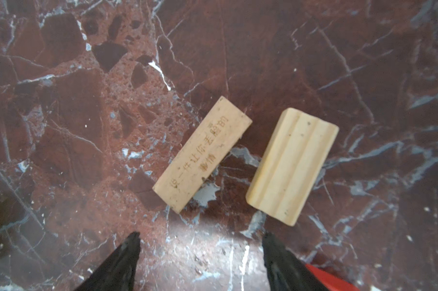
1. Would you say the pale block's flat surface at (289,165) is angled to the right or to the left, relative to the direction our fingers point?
left
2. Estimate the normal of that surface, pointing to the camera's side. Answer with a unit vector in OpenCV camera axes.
[-0.10, 0.00, -1.00]
